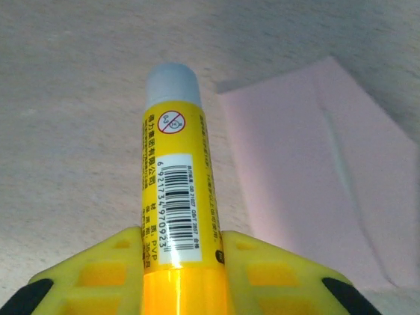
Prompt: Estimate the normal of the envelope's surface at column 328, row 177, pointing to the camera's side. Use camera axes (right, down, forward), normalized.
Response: (-0.28, -0.11, -0.95)

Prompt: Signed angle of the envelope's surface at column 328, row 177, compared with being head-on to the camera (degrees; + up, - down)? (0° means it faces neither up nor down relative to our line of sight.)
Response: 3

